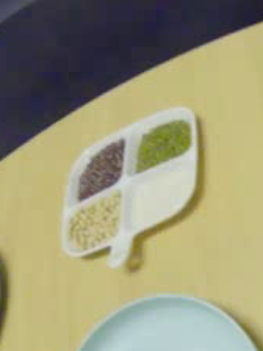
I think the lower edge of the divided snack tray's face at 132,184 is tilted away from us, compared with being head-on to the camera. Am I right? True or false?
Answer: False.
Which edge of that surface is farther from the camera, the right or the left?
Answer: Left.
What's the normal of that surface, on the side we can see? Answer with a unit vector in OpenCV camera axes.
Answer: x=-0.56, y=-0.55, z=-0.62
